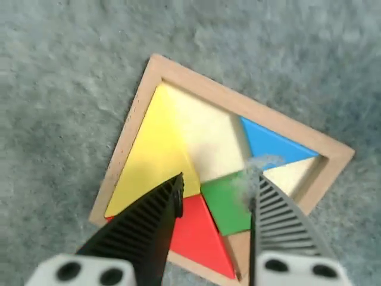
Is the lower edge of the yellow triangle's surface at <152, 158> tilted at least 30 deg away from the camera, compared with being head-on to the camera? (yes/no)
No

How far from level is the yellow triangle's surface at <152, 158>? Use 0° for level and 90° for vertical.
1 deg

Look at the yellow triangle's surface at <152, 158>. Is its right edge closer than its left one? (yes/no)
Yes

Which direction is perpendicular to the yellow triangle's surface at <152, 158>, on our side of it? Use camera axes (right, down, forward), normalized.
x=-0.15, y=0.29, z=-0.94

